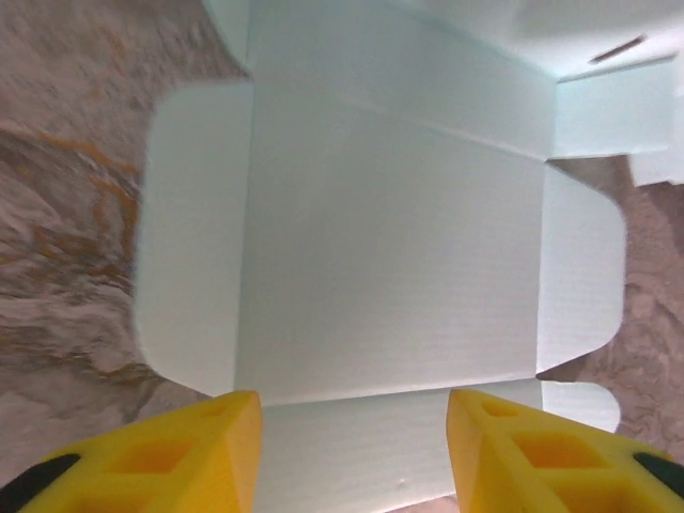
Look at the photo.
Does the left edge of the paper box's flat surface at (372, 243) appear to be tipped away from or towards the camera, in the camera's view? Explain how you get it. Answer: Normal (right, down, forward): (0.47, 0.00, -0.88)
Result: Towards.
